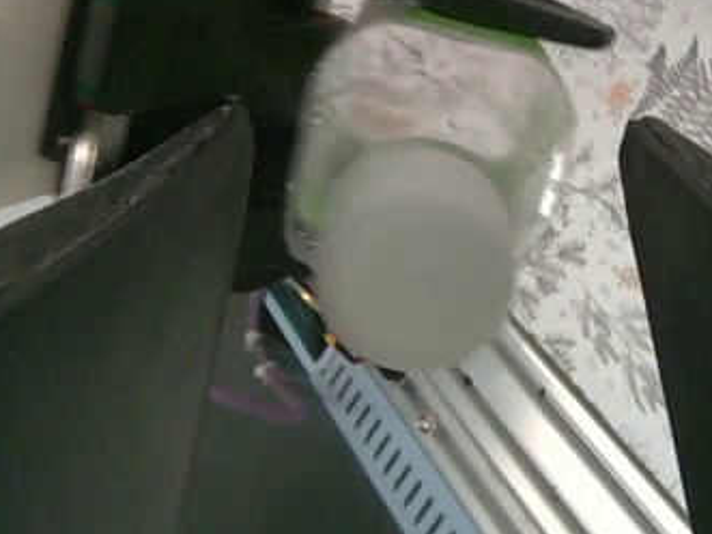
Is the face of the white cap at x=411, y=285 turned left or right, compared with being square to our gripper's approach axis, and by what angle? 6° left.
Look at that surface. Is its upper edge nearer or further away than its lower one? Nearer.
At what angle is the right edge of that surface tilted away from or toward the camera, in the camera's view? 7° toward.
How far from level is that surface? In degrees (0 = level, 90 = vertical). 43°.
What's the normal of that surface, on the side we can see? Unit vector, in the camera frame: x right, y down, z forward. (-0.17, 0.37, -0.91)
